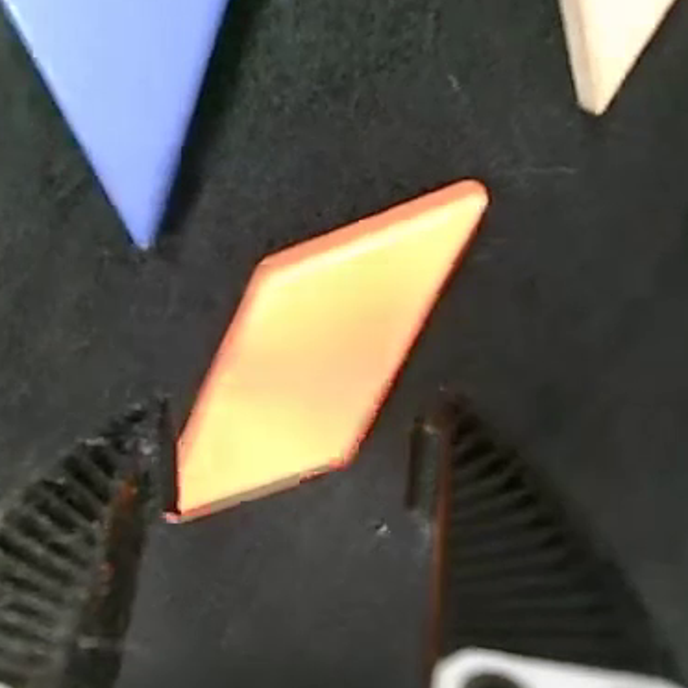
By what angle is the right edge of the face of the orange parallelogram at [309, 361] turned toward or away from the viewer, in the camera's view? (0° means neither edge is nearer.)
Away from the viewer by 8 deg.
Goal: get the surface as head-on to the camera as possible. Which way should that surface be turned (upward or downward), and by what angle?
Turn it upward by 28 deg.
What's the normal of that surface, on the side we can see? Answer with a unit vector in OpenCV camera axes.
x=0.15, y=0.45, z=-0.88
